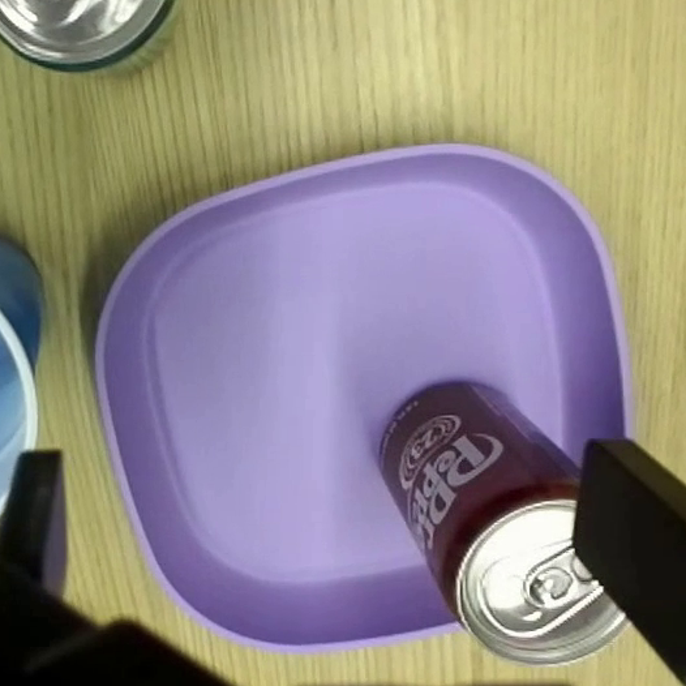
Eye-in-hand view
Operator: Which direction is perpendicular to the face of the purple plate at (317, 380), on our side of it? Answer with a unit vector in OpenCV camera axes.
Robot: x=0.15, y=0.27, z=-0.95
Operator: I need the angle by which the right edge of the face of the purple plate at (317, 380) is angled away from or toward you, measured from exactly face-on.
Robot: away from me by 7 degrees
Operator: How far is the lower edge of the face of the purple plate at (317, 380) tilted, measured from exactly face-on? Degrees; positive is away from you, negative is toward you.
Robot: 18
